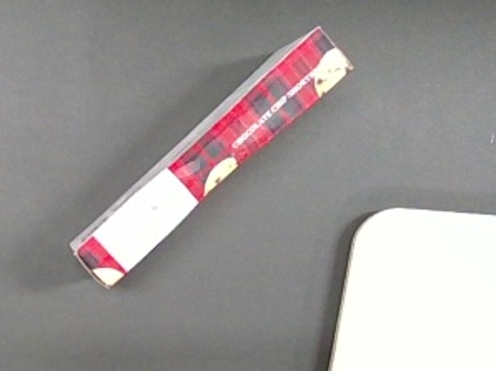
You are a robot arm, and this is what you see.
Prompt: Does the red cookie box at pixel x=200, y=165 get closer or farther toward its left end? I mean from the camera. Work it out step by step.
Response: Ends: left x=85, y=269; right x=335, y=43
Axis, right to left (right, down, forward): (-0.71, 0.66, -0.25)
Result: closer

